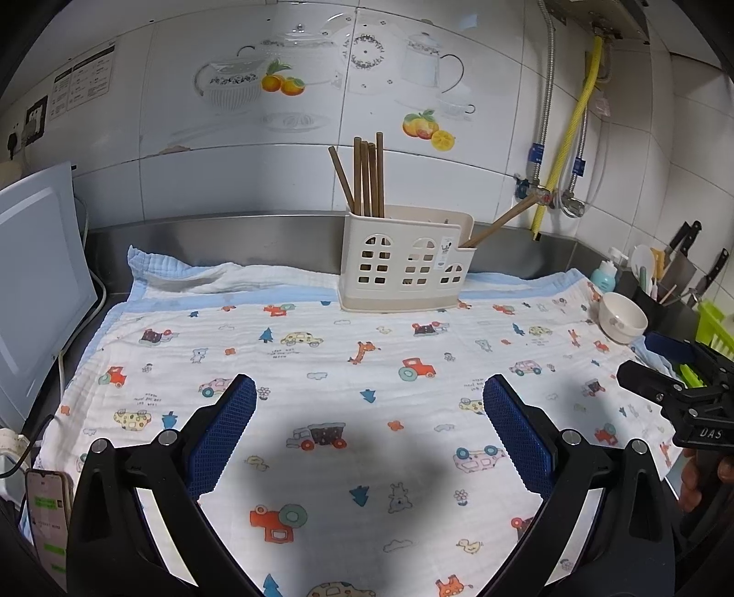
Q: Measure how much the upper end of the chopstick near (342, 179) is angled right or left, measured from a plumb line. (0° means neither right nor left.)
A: left by 23 degrees
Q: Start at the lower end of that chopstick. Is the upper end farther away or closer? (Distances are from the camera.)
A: closer
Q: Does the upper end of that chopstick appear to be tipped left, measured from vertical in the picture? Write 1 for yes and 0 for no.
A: 1
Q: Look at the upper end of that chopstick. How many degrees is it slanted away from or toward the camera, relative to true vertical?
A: toward by 19 degrees
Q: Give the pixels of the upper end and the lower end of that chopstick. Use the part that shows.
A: (330, 146) and (354, 212)
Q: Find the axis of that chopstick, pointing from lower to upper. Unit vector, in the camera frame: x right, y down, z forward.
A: [-0.25, -0.60, -0.76]
